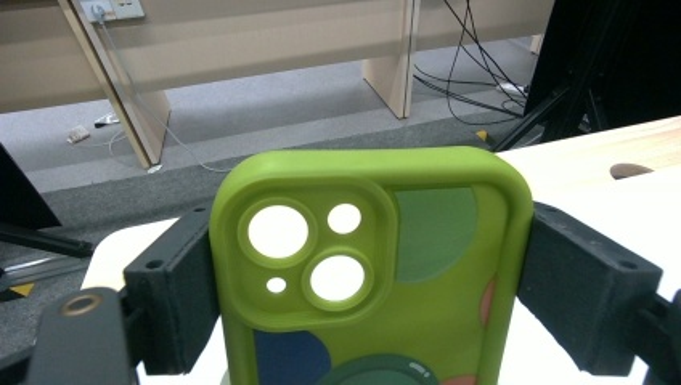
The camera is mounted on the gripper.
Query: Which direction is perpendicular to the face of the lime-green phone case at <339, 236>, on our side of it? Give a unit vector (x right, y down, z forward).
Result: x=0.10, y=0.29, z=-0.95
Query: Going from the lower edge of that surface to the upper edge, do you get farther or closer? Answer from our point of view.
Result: Closer
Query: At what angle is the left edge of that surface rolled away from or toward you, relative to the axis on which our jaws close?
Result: 6° toward
